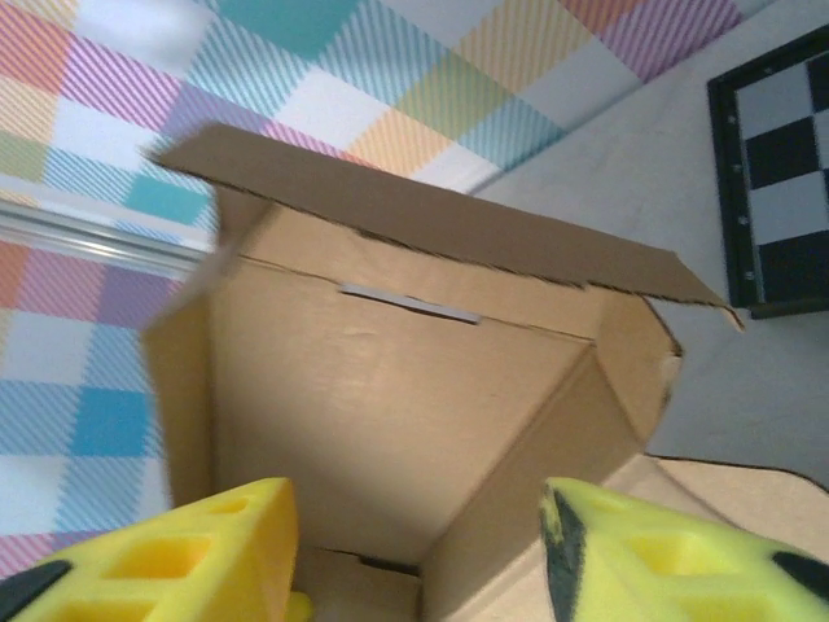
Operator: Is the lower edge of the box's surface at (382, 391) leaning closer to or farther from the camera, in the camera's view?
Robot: farther from the camera
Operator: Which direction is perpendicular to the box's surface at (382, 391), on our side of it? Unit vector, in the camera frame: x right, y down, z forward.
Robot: [-0.05, 0.68, -0.74]
